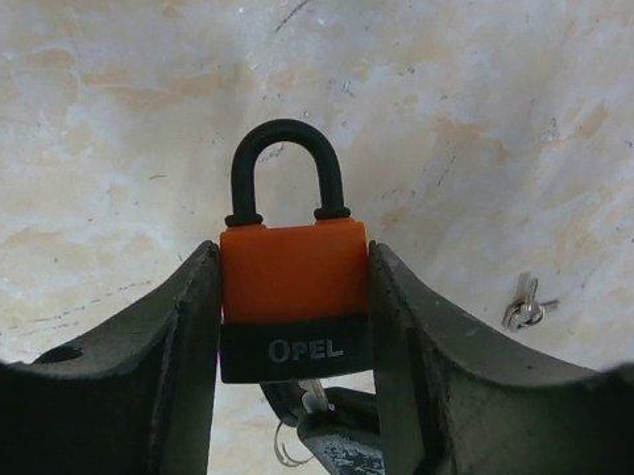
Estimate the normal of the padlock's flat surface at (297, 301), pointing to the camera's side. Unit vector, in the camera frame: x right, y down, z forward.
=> [0.13, 0.00, -0.99]
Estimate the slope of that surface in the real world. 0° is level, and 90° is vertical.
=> 37 degrees
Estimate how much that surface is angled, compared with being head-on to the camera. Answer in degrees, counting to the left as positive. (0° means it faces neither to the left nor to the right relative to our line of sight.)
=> -5
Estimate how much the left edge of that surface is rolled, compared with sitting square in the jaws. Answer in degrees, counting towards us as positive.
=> 6
